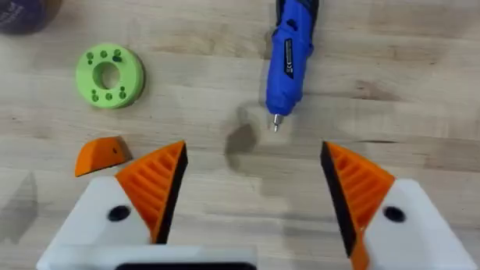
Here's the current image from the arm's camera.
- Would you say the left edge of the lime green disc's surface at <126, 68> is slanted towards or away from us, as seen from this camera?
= away
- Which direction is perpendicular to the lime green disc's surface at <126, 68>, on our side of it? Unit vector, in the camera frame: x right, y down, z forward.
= [-0.08, 0.05, -1.00]
